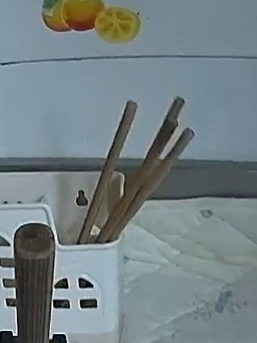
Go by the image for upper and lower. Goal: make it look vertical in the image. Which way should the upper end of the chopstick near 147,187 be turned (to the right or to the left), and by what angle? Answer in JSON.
{"turn": "left", "degrees": 38}
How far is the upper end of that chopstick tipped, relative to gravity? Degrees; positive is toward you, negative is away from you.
26
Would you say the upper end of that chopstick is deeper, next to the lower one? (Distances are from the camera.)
No
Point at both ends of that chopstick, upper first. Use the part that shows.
191,130 and 102,244
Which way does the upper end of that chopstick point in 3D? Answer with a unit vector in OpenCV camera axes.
x=0.45, y=-0.62, z=-0.65
